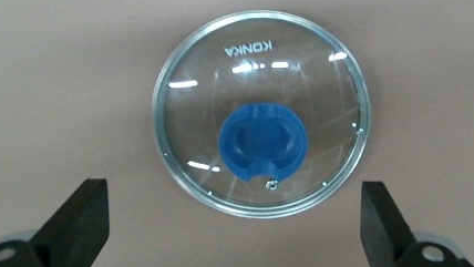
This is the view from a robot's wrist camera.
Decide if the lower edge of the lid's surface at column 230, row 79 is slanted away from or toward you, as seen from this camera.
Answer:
Away
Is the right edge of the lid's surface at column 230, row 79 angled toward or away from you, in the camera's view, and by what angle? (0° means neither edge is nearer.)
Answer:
Toward by 5°
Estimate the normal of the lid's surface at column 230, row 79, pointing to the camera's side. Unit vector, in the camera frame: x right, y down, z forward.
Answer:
x=-0.06, y=0.39, z=-0.92
